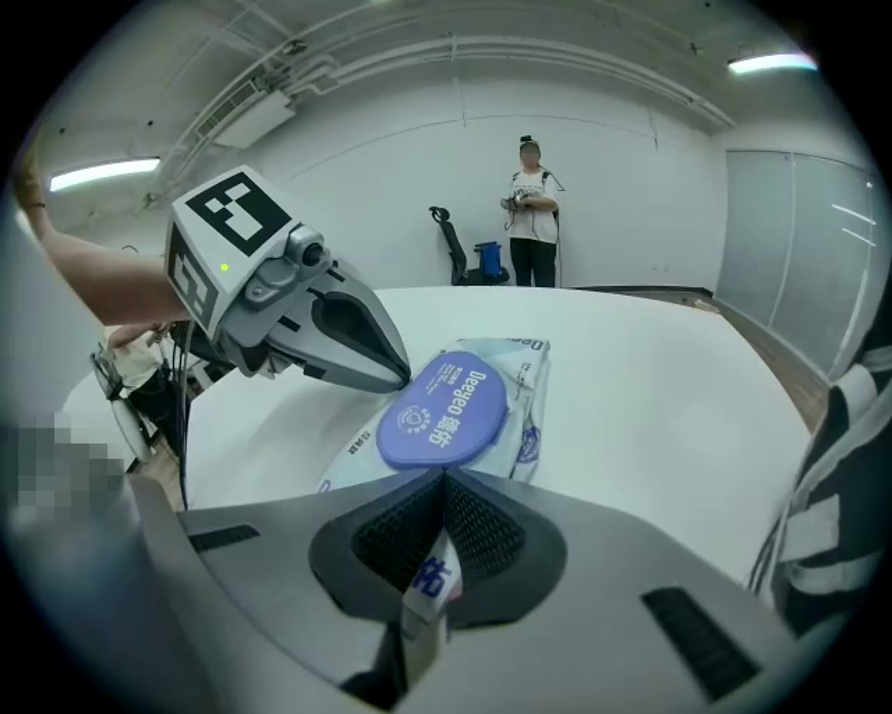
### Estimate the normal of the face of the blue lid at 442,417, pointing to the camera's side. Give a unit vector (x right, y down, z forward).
(-0.15, -0.77, -0.62)

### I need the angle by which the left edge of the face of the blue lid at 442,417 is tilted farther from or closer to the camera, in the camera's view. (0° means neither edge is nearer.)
Farther from the camera by 11 deg

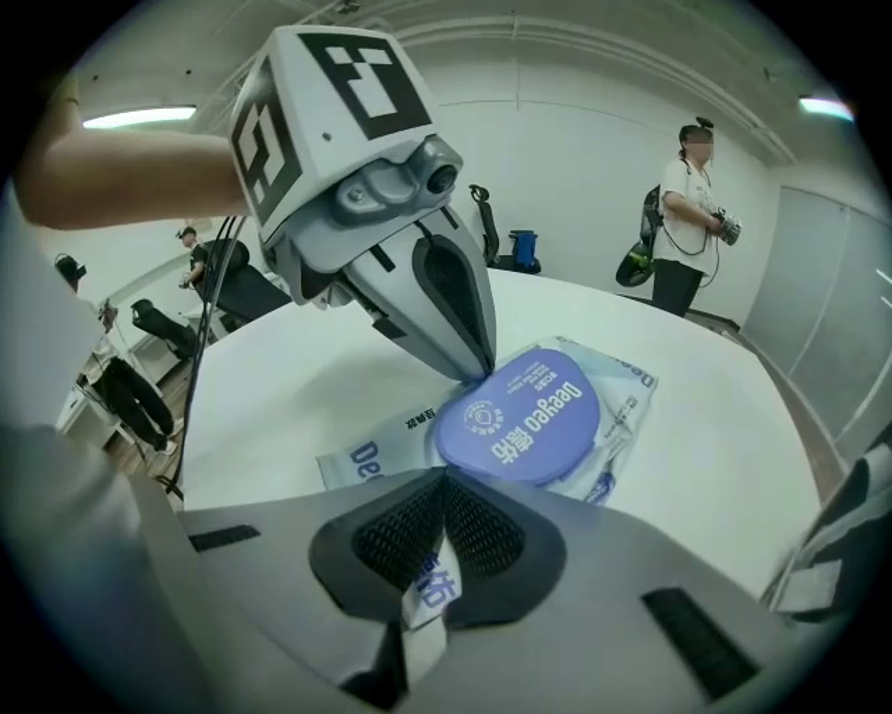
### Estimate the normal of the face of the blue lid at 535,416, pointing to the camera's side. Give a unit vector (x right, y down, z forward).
(-0.13, -0.66, -0.74)

